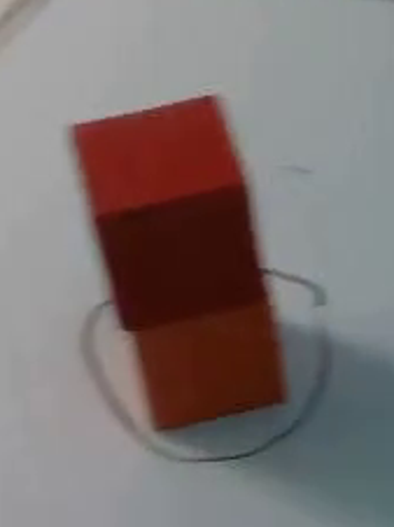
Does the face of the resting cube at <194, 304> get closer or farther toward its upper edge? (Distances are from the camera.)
Closer

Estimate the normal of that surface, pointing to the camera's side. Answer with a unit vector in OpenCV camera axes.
[0.13, 0.60, -0.79]

